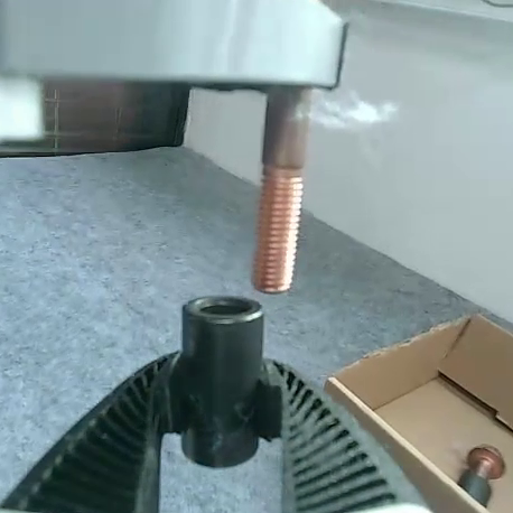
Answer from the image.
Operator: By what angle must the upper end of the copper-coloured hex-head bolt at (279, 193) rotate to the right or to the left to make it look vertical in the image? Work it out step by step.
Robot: Ends: upper (287, 87); lower (272, 293)
Result: turn it left by 4 deg
